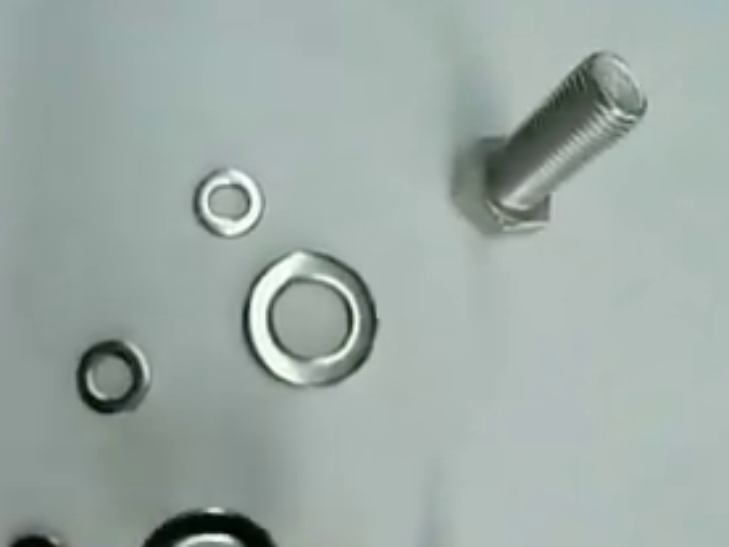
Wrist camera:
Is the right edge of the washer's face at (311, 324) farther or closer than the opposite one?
farther
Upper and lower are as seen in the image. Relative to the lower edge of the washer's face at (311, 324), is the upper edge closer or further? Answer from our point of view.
further
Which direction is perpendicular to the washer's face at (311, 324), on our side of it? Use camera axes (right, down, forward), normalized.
(0.29, -0.27, -0.92)
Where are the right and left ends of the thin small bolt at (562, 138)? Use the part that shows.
(634, 72) and (487, 203)
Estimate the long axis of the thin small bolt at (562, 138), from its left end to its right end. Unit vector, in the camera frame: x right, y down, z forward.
(0.34, -0.32, -0.88)
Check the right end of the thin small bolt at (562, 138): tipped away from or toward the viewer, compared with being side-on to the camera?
toward the viewer
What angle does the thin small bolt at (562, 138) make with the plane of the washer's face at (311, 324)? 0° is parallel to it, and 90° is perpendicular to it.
85°
